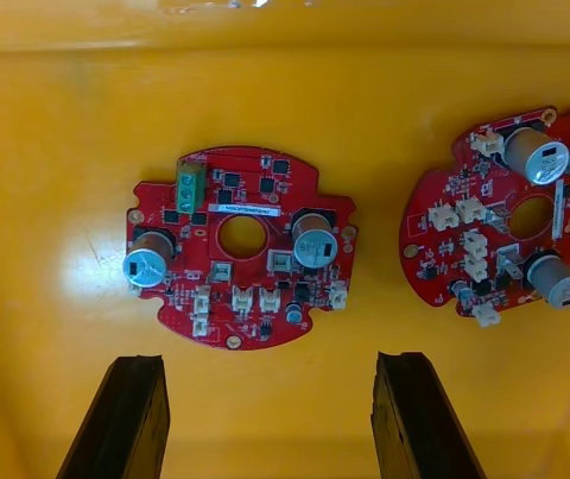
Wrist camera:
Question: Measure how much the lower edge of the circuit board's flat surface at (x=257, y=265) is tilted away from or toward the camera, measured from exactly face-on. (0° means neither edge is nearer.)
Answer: Away from the camera by 31°

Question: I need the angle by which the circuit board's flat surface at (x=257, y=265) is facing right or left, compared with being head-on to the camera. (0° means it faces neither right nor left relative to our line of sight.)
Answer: 0°

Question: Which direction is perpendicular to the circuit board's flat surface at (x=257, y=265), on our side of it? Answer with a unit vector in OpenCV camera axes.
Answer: (0.05, 0.47, -0.88)

